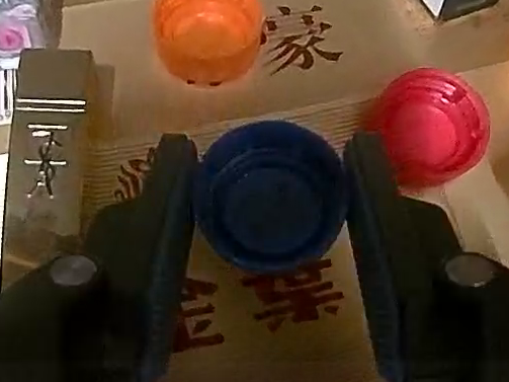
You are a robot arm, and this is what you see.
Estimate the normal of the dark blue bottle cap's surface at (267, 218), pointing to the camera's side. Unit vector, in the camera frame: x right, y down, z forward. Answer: x=-0.01, y=0.13, z=-0.99
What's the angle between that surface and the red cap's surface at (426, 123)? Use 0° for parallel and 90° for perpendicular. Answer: 11 degrees
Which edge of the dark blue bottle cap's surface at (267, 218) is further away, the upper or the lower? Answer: lower
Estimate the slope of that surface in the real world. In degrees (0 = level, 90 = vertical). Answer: 33 degrees
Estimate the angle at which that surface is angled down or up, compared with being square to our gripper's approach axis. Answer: 26 degrees up
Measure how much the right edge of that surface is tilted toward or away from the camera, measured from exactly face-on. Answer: 1 degree away
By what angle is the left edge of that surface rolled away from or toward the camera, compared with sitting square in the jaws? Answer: 0 degrees
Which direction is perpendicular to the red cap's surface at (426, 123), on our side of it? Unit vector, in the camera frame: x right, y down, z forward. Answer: x=0.11, y=-0.02, z=-0.99
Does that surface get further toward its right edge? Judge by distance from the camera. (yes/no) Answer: yes
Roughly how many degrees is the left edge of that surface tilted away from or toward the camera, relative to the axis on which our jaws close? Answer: 7 degrees toward
